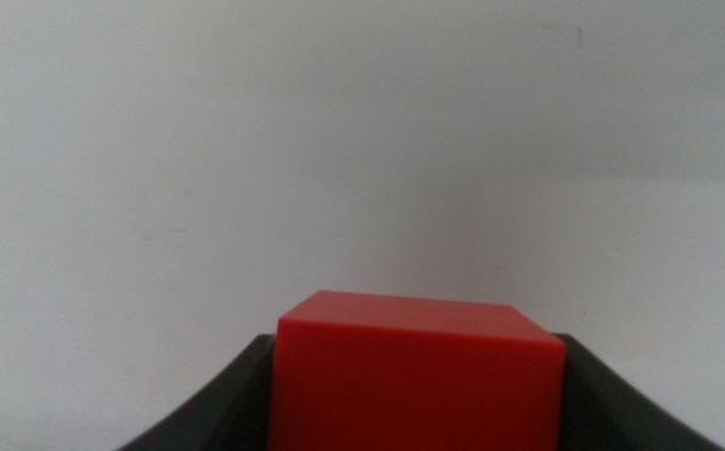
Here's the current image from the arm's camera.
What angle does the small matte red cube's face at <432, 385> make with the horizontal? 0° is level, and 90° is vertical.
4°
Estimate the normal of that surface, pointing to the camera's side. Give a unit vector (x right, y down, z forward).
(0.01, -0.12, -0.99)
